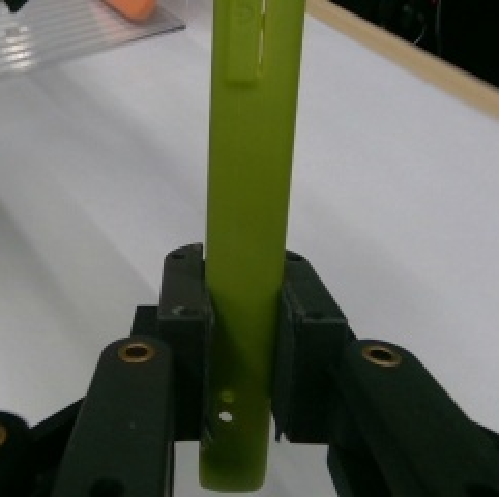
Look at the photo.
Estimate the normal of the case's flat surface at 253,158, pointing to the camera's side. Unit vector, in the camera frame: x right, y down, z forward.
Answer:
x=0.05, y=0.30, z=-0.95
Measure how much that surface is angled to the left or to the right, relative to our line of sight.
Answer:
4 degrees to the right.
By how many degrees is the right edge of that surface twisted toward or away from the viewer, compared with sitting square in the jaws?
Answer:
5 degrees toward the viewer.
